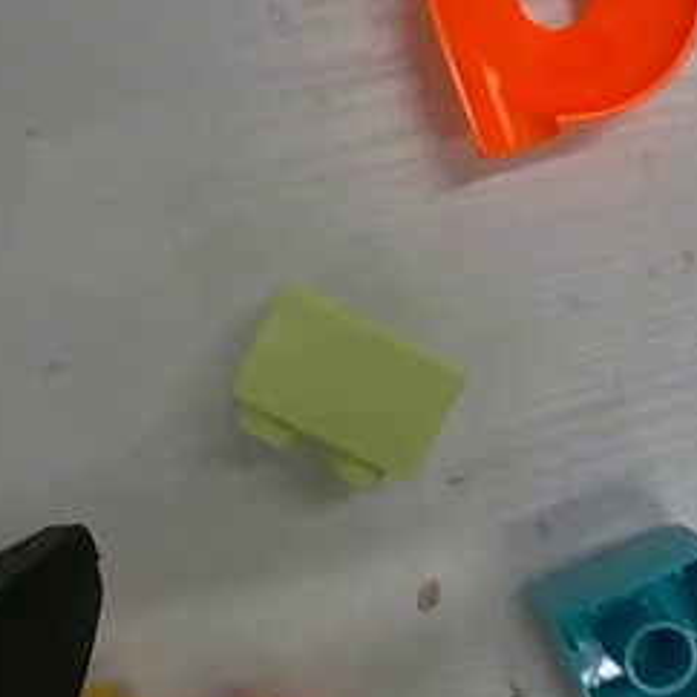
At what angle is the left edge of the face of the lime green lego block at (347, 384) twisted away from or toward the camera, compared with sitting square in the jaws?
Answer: 5° toward
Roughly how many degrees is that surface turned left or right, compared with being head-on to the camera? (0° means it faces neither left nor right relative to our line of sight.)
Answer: 1° left
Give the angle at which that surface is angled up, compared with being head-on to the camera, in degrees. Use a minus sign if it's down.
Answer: -3
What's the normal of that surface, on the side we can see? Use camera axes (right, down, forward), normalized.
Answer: (-0.01, 0.02, -1.00)
